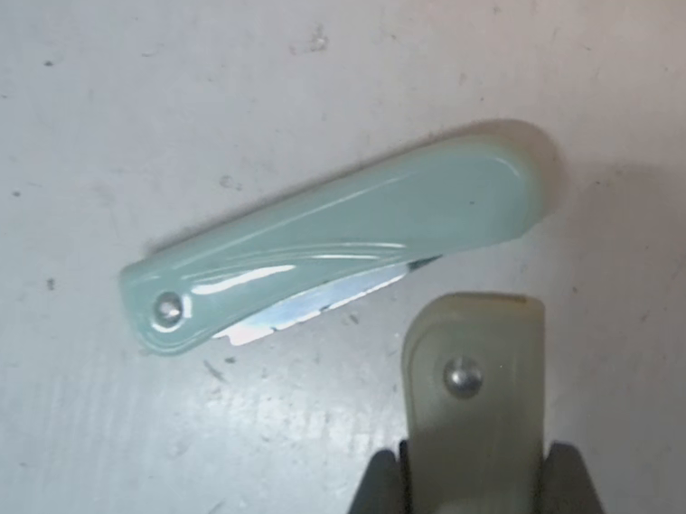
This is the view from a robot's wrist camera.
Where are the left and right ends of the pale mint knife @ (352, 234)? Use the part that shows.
(130, 330) and (551, 148)
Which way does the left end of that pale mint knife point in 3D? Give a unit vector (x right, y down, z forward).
[-0.88, 0.34, 0.34]
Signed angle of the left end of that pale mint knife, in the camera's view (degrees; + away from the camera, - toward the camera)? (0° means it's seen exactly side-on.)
21
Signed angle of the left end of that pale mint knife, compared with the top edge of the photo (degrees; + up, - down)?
-23
